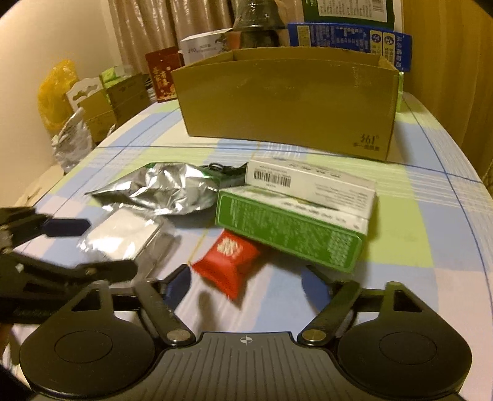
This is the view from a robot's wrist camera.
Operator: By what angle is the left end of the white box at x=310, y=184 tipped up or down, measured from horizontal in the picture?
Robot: Up by 15°.
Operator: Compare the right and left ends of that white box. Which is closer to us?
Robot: The right end.
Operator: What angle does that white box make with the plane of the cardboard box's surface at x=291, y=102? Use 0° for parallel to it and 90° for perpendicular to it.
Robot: 6°.
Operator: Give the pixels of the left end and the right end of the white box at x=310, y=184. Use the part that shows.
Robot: x=246, y=169 and x=374, y=202
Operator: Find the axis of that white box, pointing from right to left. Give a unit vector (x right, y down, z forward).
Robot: [-0.85, -0.25, 0.47]
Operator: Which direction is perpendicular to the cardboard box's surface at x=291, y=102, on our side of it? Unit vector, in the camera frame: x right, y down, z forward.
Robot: [-0.42, 0.66, -0.62]
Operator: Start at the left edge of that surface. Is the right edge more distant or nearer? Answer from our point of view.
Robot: Nearer.
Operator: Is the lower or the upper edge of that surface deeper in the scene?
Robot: The lower edge.
